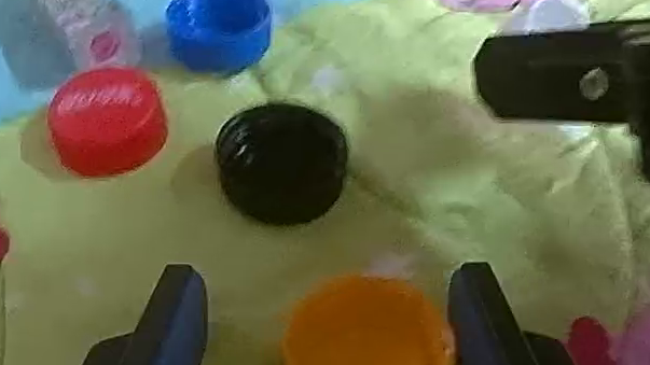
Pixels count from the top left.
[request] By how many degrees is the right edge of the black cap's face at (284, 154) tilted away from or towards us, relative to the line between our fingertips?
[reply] Away by 4 degrees
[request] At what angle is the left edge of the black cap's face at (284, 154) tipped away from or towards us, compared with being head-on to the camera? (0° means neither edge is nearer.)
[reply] Towards by 2 degrees
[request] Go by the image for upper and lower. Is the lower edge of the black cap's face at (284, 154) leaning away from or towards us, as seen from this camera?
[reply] Towards
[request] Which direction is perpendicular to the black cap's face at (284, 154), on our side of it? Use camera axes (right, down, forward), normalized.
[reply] x=0.07, y=-0.60, z=-0.80
